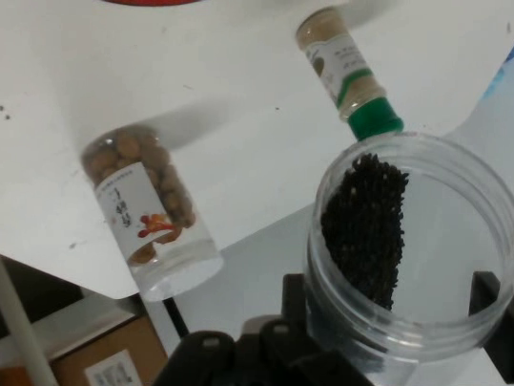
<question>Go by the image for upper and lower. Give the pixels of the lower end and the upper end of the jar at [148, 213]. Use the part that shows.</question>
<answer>[183, 292] and [111, 131]</answer>
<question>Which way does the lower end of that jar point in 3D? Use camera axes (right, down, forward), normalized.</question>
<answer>[0.42, 0.85, -0.31]</answer>
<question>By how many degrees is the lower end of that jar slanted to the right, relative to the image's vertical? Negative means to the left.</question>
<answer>24</answer>
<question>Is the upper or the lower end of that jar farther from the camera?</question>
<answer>upper</answer>
